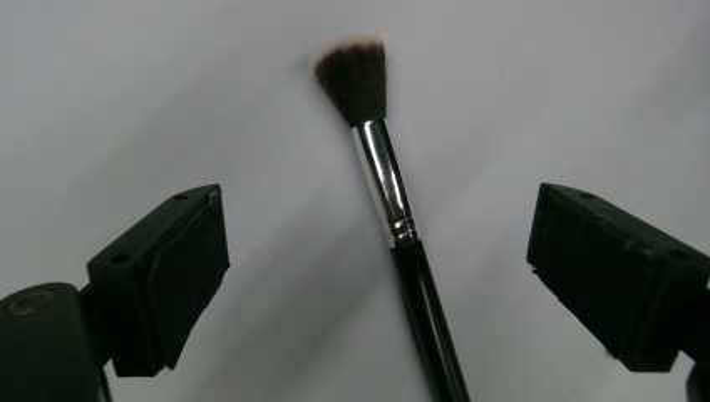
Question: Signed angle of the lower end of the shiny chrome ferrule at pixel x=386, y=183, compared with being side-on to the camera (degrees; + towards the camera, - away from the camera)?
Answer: 6

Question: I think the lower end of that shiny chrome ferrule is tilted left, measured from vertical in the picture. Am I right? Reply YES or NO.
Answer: NO

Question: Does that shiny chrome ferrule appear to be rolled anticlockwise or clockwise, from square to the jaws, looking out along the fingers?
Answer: anticlockwise

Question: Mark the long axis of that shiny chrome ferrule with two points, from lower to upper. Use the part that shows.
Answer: x=404, y=245 and x=367, y=121

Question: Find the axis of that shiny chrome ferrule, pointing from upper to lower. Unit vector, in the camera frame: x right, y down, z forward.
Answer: [0.28, 0.96, -0.07]

